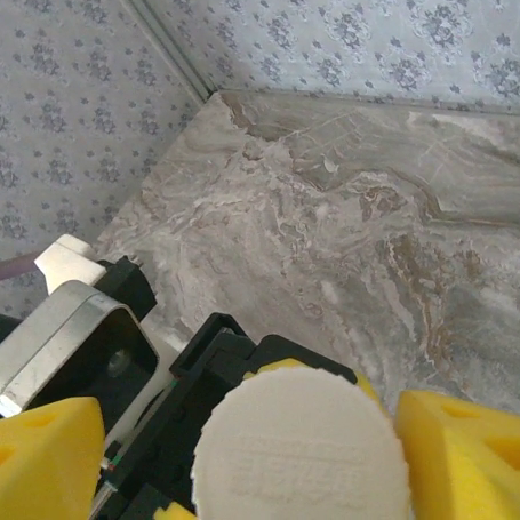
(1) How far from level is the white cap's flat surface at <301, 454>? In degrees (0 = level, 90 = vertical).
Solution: 24 degrees
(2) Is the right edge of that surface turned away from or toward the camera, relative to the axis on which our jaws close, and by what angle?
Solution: 5 degrees toward the camera
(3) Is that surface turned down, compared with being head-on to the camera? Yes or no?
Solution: No
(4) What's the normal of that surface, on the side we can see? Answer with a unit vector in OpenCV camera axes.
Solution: [-0.06, -0.52, -0.85]
